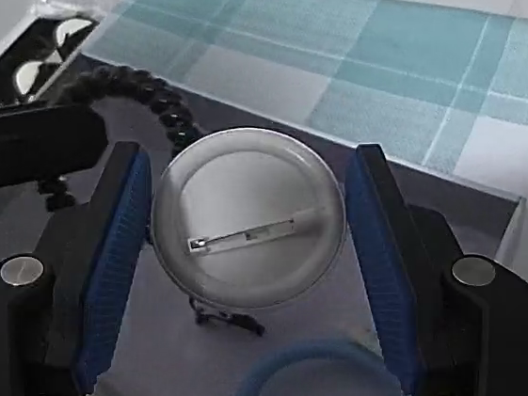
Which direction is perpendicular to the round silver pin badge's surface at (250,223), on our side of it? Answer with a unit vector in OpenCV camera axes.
x=0.01, y=-0.28, z=-0.96
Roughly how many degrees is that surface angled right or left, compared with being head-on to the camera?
left by 1 deg
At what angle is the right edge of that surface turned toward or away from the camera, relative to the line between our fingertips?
toward the camera by 1 deg
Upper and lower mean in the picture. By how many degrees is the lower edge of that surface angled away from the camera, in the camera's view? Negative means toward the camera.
-14
